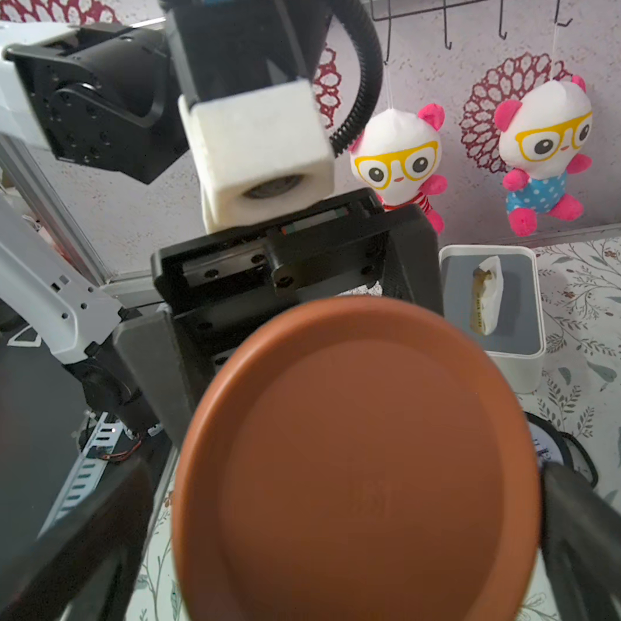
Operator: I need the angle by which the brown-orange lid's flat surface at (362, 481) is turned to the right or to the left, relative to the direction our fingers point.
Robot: right by 4°
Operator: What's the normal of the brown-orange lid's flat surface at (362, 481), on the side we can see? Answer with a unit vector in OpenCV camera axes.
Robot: [-0.04, 0.02, -1.00]
